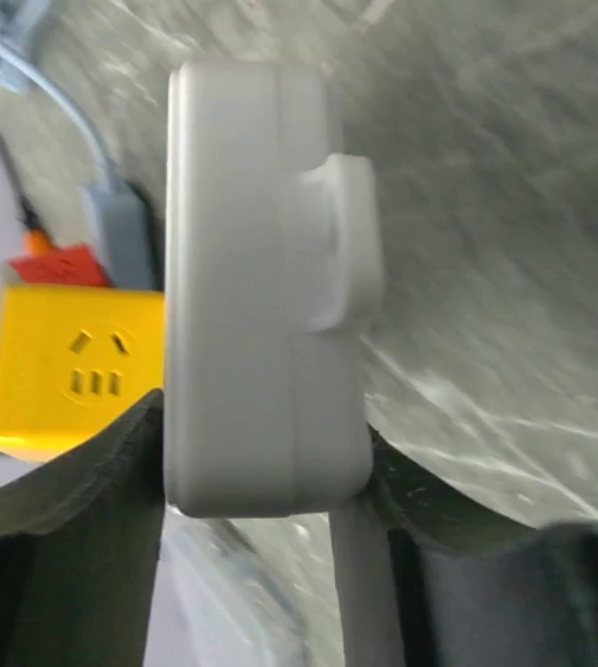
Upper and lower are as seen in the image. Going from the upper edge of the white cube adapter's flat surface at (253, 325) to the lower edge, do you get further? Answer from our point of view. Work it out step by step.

Normal (right, down, forward): x=0.11, y=-0.15, z=-0.98
Result: no

